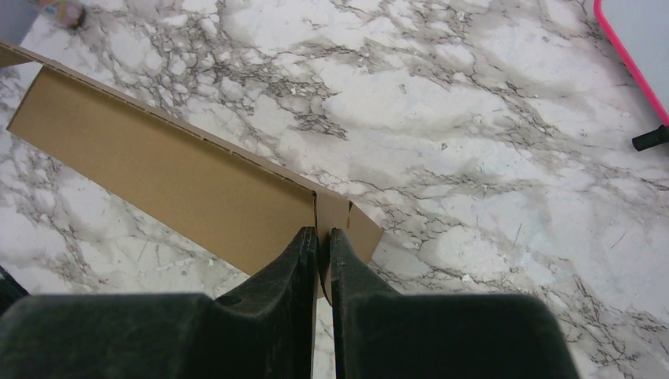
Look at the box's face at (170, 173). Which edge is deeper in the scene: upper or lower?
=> upper
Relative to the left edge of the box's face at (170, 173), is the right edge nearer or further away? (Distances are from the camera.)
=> nearer
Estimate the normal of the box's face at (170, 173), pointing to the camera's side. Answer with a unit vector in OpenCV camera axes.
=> (-0.28, -0.11, -0.95)
